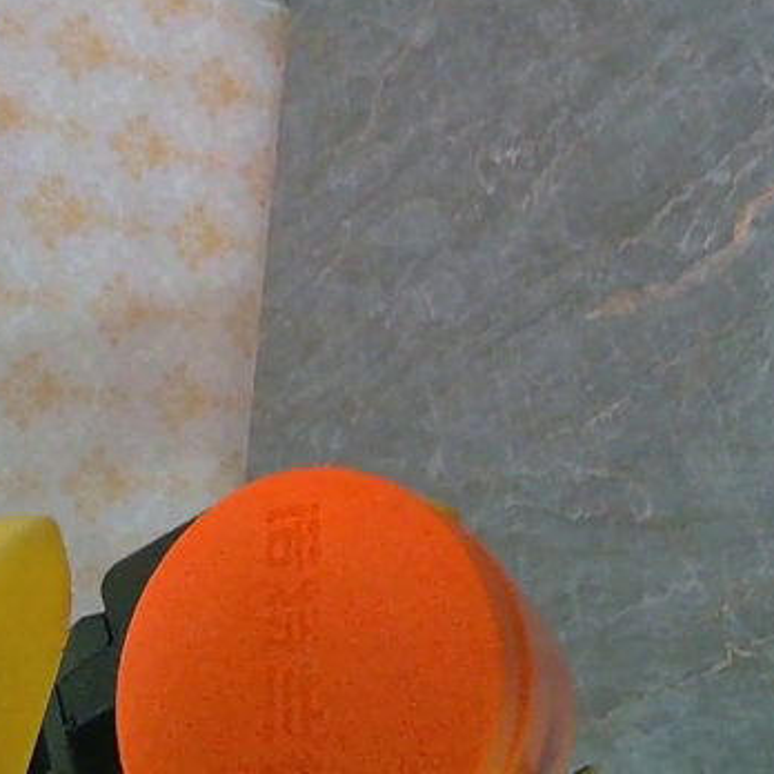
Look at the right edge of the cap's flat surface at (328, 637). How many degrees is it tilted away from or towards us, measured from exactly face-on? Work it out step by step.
Normal (right, down, forward): [-0.22, -0.38, -0.90]
Result: Towards by 16°.
